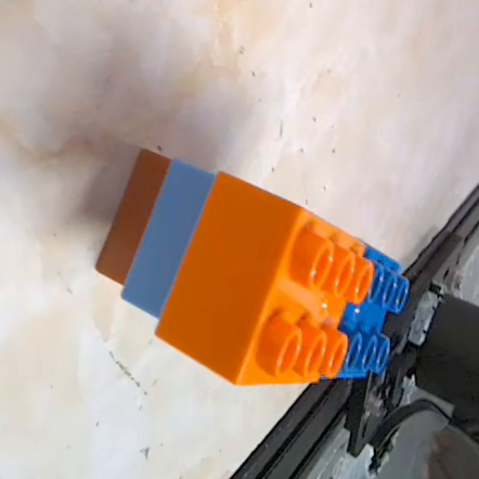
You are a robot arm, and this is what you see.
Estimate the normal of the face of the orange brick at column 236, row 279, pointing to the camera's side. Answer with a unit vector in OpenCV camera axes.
(-0.31, -0.17, -0.94)
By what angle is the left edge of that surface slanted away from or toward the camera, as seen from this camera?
away by 18 degrees
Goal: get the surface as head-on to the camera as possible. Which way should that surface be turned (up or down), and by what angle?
turn it down by 7 degrees
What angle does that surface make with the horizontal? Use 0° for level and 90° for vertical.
87 degrees
